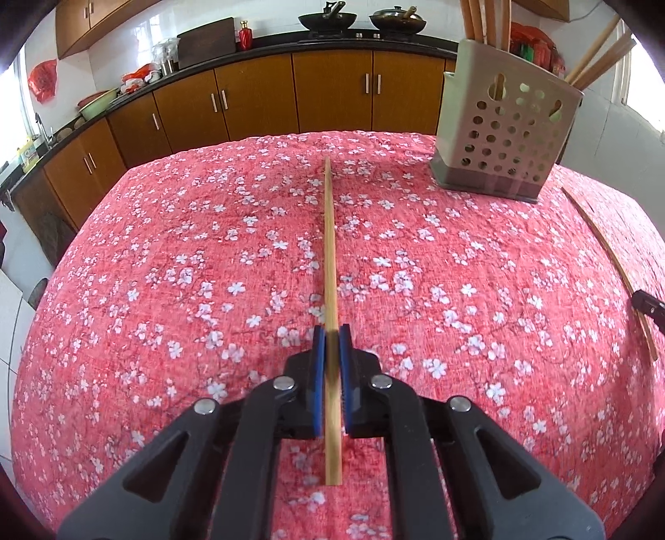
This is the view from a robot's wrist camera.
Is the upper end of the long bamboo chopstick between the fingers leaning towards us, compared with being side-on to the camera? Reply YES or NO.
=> NO
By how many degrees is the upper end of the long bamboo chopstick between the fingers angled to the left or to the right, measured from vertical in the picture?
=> To the left by 1 deg
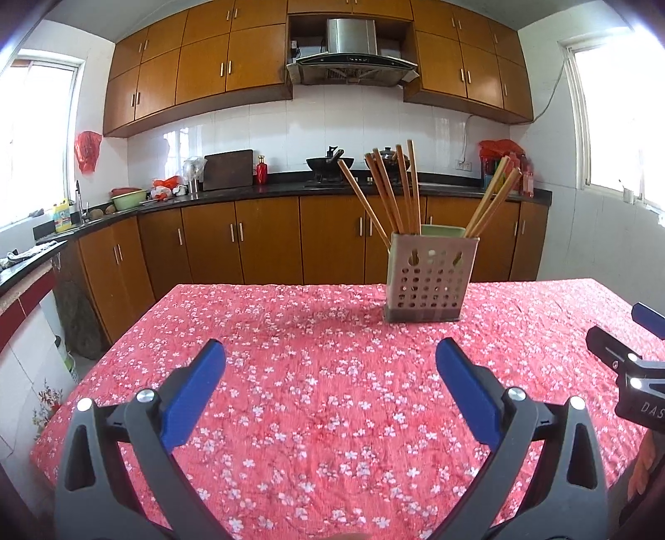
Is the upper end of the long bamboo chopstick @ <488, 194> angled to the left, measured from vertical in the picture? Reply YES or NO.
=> NO
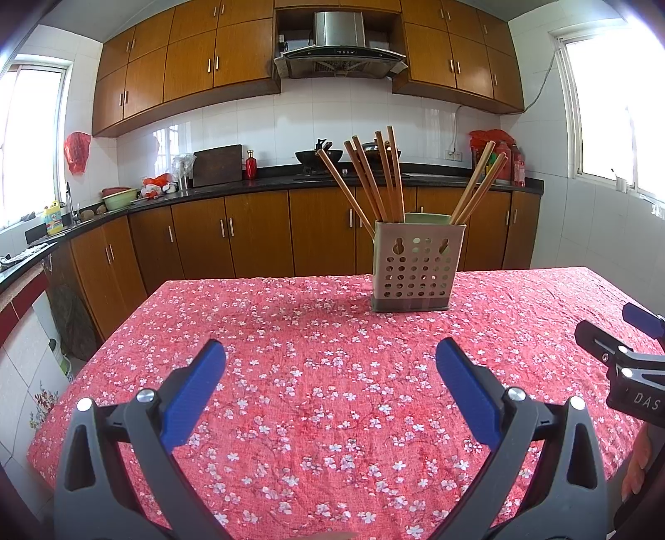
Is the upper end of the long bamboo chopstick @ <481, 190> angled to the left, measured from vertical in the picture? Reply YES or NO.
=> NO
